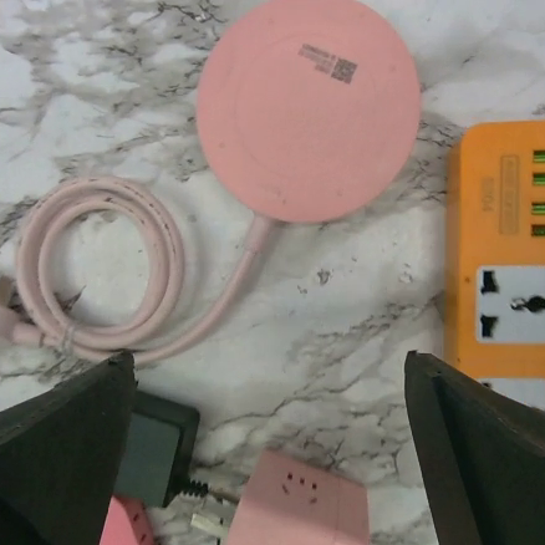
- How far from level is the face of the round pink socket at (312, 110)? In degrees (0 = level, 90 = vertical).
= 1°
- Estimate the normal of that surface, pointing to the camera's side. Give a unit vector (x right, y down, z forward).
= x=-0.17, y=0.03, z=-0.98
